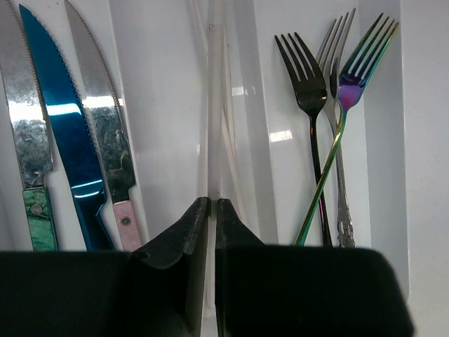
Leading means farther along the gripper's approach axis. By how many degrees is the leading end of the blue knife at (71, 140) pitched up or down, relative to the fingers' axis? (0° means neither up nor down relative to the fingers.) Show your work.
Ends: upper (33, 5); lower (104, 252)
Axis, lower to upper (right, down, forward): (-0.20, -0.97, -0.15)
Fingers: (0.00, -0.76, 0.65)
Result: up by 49°
